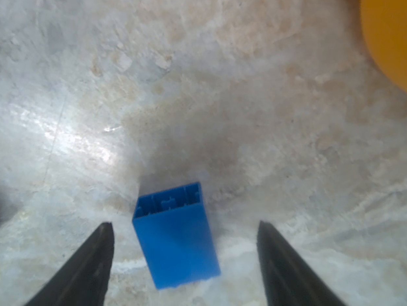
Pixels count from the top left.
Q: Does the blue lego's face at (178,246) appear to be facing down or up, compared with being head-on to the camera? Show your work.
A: Normal (right, down, forward): x=0.10, y=0.44, z=-0.89
Result: Down.
